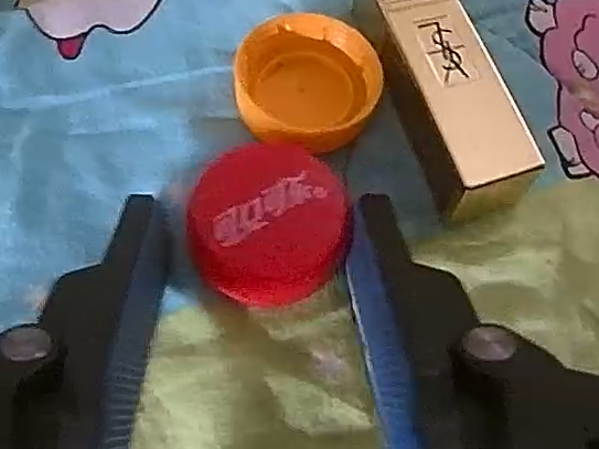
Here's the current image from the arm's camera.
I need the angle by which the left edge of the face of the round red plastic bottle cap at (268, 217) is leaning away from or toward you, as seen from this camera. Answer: 2° toward
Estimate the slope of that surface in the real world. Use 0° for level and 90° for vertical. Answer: 1°
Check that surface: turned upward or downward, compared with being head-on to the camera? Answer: up
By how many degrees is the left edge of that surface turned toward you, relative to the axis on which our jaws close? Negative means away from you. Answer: 1
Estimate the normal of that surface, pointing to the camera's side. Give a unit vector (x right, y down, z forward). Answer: x=0.08, y=-0.41, z=-0.91
